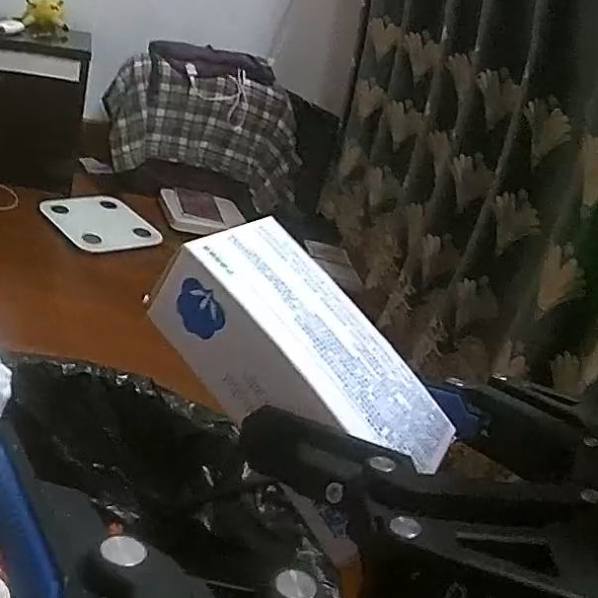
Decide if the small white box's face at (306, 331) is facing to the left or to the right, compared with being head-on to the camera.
Right
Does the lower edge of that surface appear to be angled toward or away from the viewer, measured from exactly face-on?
Toward
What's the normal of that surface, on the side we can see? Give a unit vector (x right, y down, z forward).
x=0.56, y=-0.67, z=-0.49
